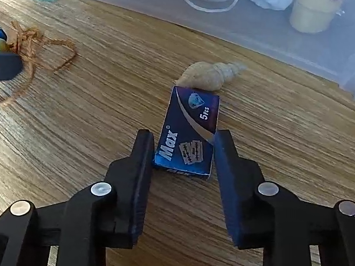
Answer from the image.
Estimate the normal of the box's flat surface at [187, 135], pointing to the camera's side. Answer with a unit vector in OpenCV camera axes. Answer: (0.11, -0.45, -0.89)
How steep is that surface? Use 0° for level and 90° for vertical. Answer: 2 deg
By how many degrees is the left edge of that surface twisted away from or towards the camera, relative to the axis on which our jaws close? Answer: 7 deg towards
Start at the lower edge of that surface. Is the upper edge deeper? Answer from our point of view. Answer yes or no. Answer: Yes
